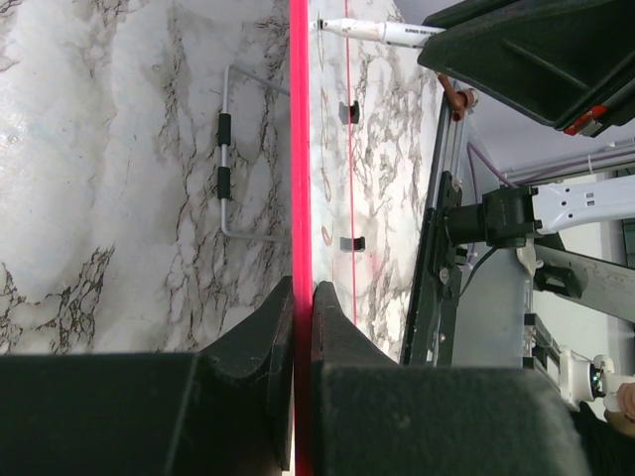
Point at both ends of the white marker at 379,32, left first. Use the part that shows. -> 318,25 and 442,39
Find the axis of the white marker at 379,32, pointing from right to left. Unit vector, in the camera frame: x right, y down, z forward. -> (-0.99, -0.07, -0.07)
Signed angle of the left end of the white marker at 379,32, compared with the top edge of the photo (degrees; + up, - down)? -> 7
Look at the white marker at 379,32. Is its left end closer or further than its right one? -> closer
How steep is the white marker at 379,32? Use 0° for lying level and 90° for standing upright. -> 43°
